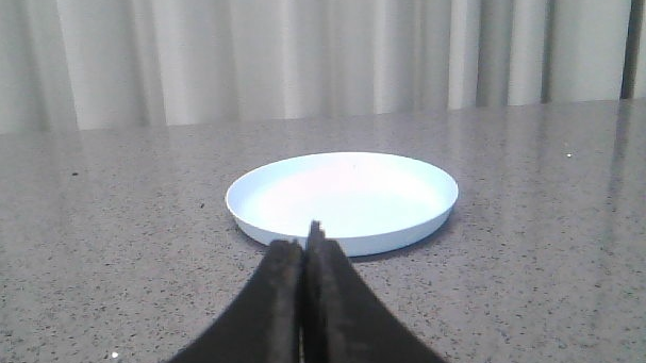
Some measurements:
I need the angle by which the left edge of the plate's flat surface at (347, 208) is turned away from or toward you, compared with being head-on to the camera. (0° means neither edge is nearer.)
away from me by 5 degrees
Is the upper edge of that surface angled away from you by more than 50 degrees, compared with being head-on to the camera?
yes
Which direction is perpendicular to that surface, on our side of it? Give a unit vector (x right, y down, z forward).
x=-0.05, y=-0.93, z=-0.36
